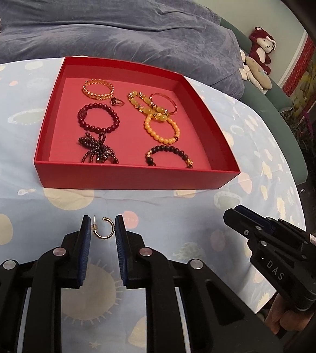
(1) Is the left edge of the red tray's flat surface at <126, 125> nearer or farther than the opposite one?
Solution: Nearer.
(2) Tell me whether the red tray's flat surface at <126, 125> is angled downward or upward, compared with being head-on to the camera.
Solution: Up.
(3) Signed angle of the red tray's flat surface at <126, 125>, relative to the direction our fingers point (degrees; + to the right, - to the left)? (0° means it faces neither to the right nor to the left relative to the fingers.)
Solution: 9
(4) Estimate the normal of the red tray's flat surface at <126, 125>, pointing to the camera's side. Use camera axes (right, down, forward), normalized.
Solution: x=0.41, y=-0.47, z=-0.78
